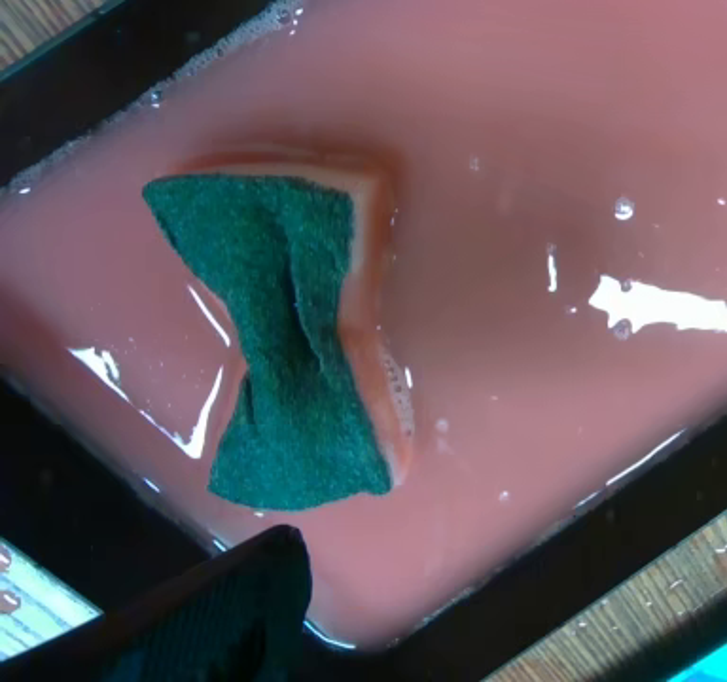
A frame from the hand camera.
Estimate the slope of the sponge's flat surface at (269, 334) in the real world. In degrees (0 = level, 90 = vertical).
13 degrees
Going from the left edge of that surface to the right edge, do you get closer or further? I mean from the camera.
closer
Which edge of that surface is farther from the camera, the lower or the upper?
lower
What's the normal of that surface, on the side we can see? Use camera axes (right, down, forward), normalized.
[-0.35, 0.29, -0.89]
